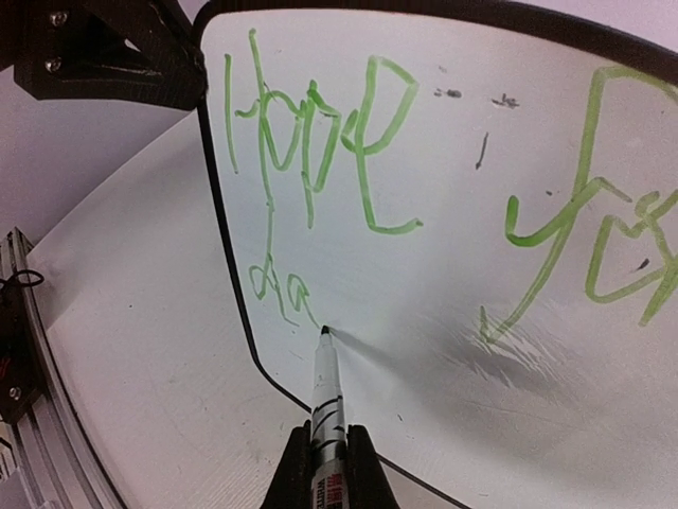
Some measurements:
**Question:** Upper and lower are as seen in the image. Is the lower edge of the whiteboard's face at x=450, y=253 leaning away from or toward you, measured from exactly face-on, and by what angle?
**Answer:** away from me by 32 degrees

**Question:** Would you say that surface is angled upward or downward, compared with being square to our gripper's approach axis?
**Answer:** downward

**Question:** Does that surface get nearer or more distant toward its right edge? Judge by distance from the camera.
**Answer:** nearer

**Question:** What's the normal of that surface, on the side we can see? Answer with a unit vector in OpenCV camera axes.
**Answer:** (-0.59, 0.50, -0.64)

